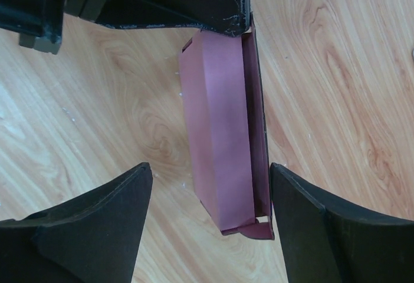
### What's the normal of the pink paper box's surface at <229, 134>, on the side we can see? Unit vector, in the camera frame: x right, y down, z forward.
(0.12, 0.14, -0.98)

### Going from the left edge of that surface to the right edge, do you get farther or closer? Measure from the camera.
farther

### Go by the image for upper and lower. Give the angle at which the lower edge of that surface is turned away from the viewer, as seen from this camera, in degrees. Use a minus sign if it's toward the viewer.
7

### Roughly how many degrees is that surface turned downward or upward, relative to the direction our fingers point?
up by 42°

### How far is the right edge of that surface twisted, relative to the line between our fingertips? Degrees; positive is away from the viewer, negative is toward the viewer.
8

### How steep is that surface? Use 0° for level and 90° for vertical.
10°

